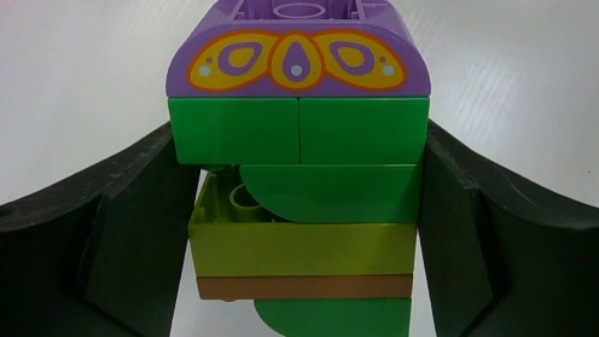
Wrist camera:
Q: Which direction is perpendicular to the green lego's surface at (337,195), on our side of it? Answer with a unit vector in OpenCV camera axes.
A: (-0.03, 0.56, -0.83)
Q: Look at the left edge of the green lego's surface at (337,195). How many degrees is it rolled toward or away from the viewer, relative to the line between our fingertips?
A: toward by 1 degree
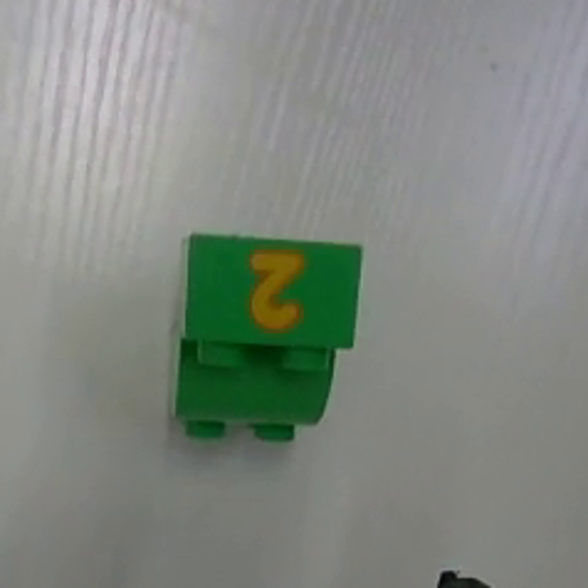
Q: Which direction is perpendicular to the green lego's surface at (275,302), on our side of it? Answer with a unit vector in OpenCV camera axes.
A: (0.13, 0.06, -0.99)
